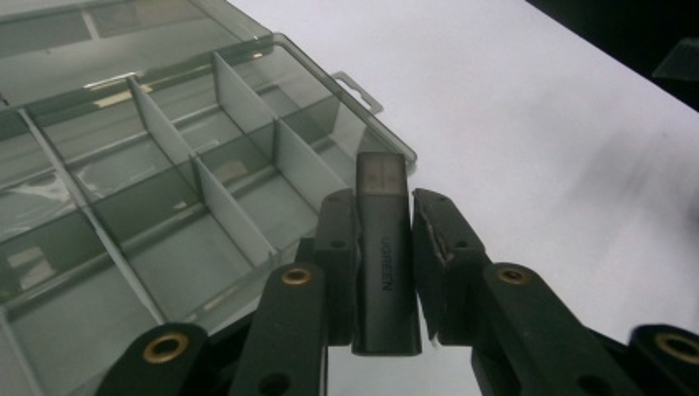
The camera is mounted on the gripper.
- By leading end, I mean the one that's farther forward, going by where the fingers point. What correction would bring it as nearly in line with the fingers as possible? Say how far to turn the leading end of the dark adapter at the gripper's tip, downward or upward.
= Turn it downward by 34°
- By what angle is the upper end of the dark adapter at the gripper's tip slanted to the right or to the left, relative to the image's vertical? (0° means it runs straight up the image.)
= To the left by 2°
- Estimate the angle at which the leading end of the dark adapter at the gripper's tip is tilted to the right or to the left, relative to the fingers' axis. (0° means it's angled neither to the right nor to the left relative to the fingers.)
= To the right by 2°
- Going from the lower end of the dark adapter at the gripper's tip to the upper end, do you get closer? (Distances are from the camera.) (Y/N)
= N
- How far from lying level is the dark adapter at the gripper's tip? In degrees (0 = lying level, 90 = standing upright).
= 4°
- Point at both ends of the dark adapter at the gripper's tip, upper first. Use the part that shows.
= [382, 151] and [390, 355]
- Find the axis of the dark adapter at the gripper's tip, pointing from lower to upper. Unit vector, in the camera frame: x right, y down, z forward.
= x=0.03, y=-0.79, z=0.62
